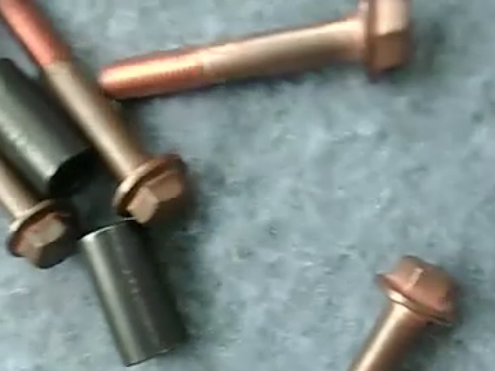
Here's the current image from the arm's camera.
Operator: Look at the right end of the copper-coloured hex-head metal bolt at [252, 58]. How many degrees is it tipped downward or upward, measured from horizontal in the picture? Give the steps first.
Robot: Ends: right [410, 31]; left [99, 83]
Result: Upward by 10 degrees
